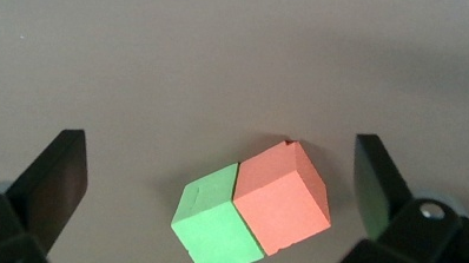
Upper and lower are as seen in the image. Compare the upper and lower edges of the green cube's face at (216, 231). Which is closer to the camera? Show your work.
Normal (right, down, forward): [-0.13, 0.46, -0.88]
Result: The upper edge.
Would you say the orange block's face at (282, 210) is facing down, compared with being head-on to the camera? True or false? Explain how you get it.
Normal (right, down, forward): [-0.12, 0.45, -0.88]
Result: True.
